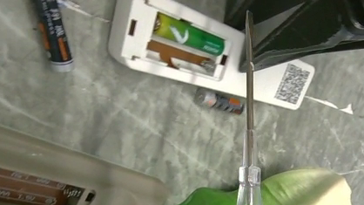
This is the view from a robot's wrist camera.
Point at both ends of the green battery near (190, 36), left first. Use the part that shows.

(155, 23) and (224, 48)

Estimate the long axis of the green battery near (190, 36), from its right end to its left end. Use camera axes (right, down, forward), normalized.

(-0.80, -0.12, -0.59)

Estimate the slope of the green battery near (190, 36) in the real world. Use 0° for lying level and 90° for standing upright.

0°

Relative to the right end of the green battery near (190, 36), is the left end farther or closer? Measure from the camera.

closer

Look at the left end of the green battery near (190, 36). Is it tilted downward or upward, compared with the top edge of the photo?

upward

